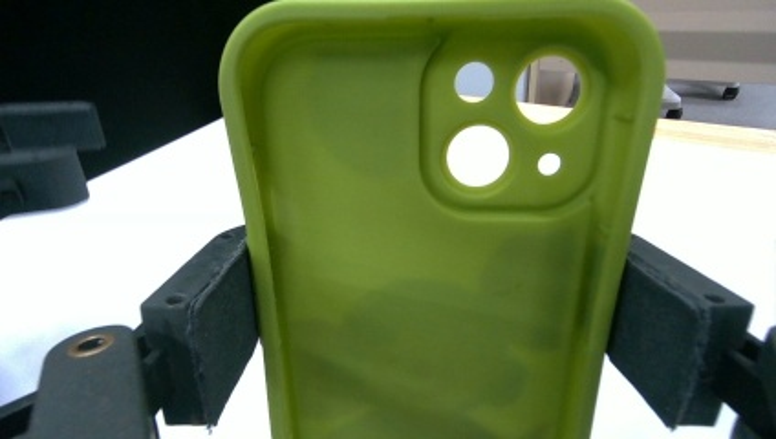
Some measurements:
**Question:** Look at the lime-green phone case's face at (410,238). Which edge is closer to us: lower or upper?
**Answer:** Upper.

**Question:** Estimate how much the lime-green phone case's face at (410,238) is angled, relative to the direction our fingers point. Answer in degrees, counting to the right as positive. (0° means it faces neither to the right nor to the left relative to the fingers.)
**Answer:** -3

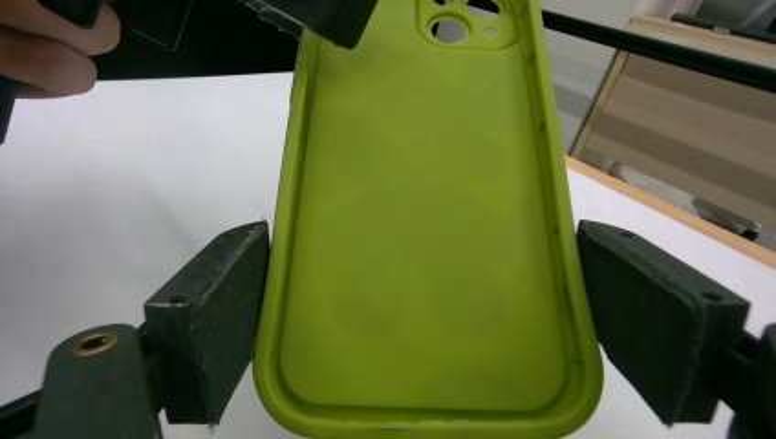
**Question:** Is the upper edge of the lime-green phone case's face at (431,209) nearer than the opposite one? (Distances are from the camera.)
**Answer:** No.

